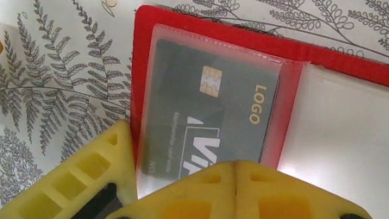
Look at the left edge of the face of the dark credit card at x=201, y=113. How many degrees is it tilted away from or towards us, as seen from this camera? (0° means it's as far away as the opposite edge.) 34° away from us
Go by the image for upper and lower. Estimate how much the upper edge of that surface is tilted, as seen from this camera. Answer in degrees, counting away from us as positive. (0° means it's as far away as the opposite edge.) -20
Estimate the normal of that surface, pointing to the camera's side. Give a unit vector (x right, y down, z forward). (-0.55, 0.28, -0.79)
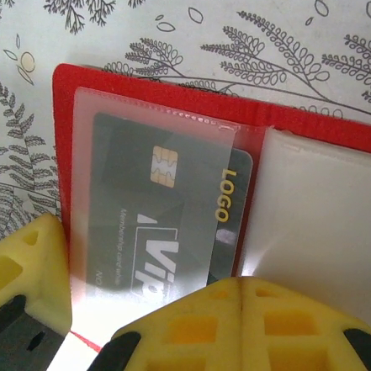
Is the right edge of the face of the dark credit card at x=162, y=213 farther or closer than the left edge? closer
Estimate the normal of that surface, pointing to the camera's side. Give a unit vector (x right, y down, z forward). (-0.52, 0.27, -0.81)
